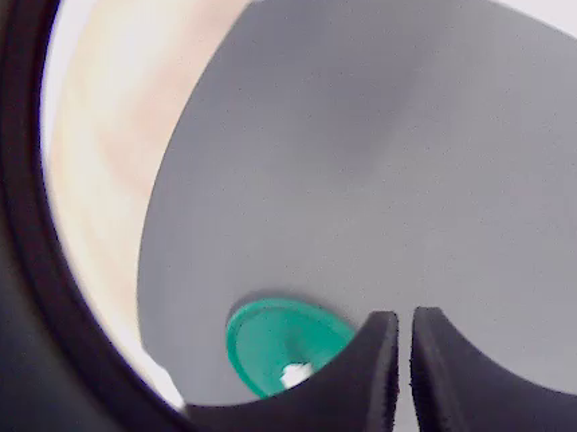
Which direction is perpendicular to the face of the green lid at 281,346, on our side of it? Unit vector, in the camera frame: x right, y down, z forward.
[-0.27, -0.09, -0.96]

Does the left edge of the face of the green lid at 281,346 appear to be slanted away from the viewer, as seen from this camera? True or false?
true

